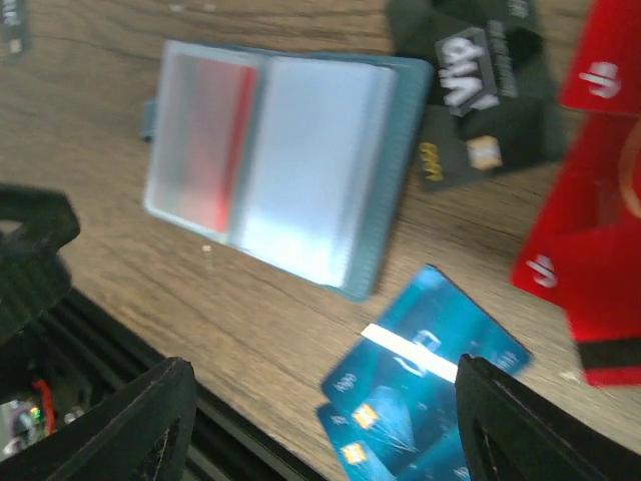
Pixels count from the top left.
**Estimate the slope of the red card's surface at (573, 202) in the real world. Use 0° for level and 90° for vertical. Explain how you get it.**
Normal (right, down, forward): x=-0.52, y=0.06, z=-0.85
Up: x=-0.52, y=0.06, z=-0.85
Result: 0°.

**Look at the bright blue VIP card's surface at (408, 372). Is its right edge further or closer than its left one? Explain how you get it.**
Normal (right, down, forward): x=-0.52, y=0.06, z=-0.85
Result: Closer.

